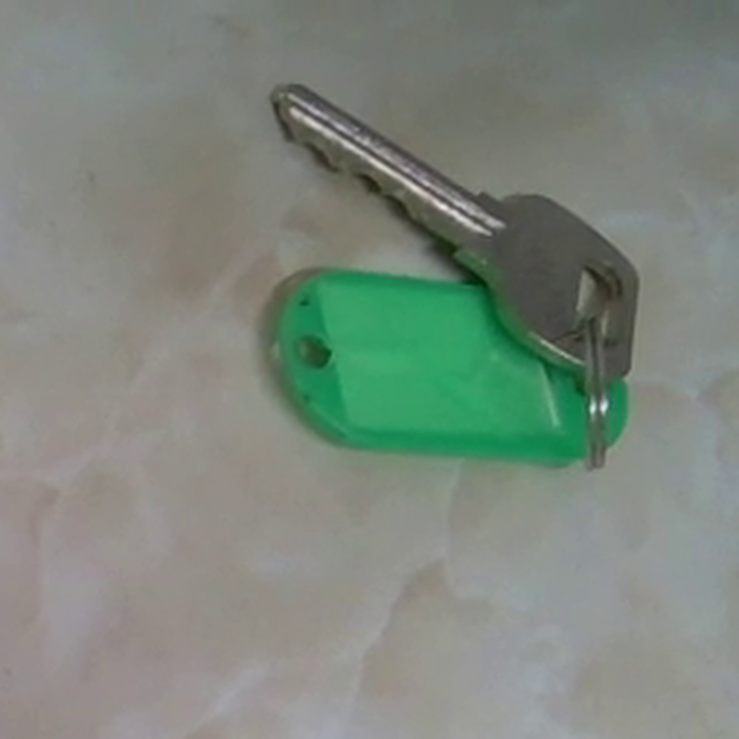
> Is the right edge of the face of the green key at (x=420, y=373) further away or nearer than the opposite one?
Further away.
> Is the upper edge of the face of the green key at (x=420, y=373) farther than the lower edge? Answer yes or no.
Yes.
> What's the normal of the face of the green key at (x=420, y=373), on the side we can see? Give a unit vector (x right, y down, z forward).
[0.62, -0.41, -0.67]
